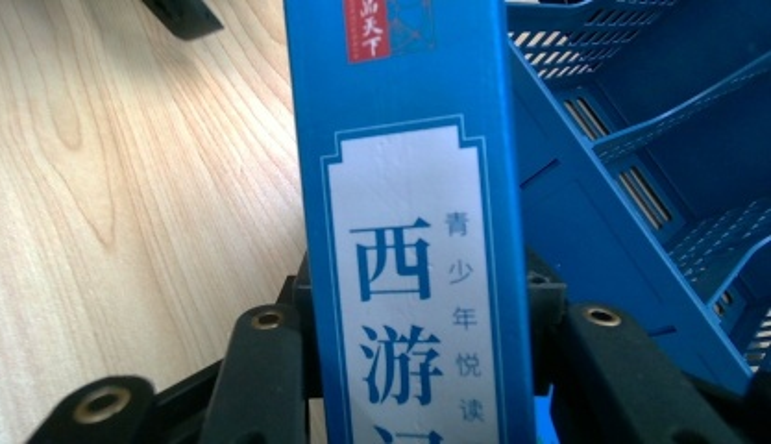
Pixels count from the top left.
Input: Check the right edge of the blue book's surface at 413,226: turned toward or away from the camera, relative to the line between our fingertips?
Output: toward
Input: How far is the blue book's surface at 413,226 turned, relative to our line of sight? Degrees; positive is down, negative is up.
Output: 6
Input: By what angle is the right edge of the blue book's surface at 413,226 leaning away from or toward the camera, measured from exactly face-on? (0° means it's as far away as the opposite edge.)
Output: 8° toward
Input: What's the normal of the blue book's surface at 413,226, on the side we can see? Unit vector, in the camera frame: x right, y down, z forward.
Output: x=-0.20, y=0.10, z=-0.97
